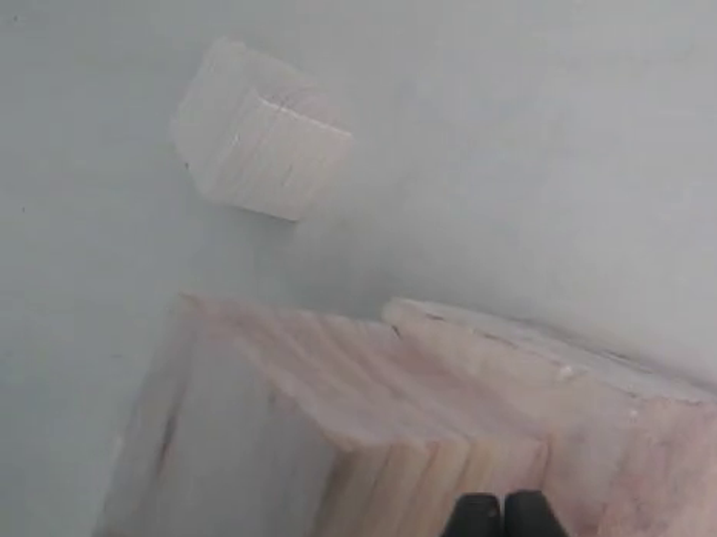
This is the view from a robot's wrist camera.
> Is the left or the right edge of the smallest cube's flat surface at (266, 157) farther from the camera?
The right edge.
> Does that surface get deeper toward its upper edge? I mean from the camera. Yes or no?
No.
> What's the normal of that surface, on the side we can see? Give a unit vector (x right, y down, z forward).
x=0.38, y=0.63, z=-0.67
